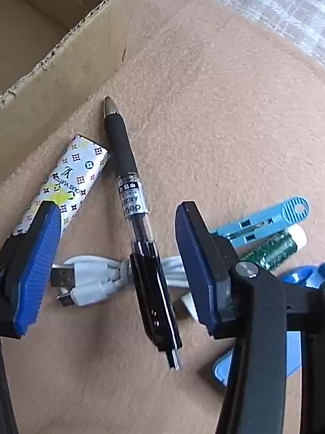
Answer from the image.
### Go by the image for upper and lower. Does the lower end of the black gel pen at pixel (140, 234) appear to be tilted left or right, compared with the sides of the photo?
right

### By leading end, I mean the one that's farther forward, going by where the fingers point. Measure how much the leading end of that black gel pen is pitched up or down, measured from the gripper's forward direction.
up by 40 degrees

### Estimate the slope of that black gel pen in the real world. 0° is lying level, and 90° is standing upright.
11 degrees

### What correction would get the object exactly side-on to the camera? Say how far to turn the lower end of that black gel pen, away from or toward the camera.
turn it away from the camera by 18 degrees

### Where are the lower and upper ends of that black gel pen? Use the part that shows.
(170, 370) and (109, 96)

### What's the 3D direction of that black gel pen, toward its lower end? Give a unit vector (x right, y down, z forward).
(0.24, 0.92, -0.29)

